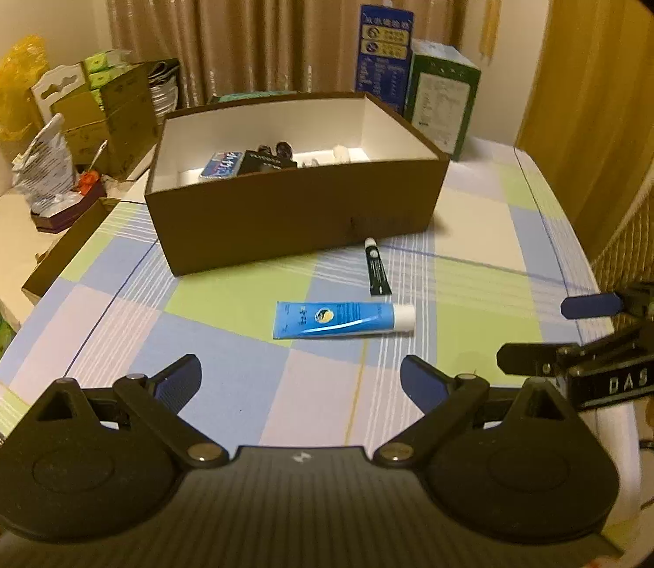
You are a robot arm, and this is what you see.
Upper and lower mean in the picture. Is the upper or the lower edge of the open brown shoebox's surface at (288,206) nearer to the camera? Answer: Upper.
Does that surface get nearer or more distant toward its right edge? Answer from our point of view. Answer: More distant.
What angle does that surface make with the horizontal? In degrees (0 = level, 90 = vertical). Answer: 90 degrees.
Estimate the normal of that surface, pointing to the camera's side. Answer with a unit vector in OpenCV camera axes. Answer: (0.30, 0.75, -0.59)
